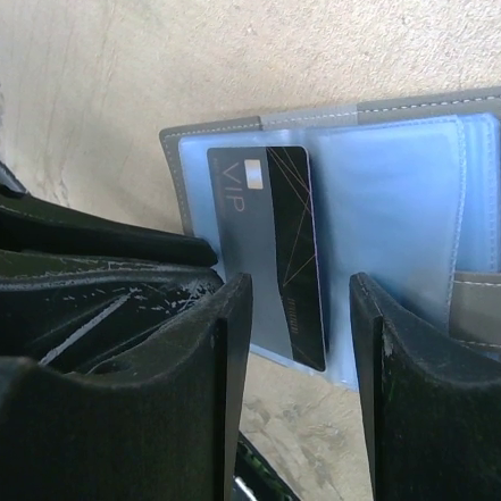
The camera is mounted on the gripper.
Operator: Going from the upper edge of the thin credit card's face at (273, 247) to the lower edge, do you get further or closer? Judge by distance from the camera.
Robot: Further.
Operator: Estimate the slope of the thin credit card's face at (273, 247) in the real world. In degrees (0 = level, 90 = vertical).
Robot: 5 degrees.
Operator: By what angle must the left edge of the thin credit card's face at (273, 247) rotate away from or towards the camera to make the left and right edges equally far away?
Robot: Turn it 50 degrees towards the camera.
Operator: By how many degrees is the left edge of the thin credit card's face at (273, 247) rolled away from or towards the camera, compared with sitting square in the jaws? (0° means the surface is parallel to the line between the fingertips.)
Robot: 43 degrees away.
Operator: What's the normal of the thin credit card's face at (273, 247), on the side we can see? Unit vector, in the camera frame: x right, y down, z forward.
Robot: (-0.76, 0.28, -0.58)
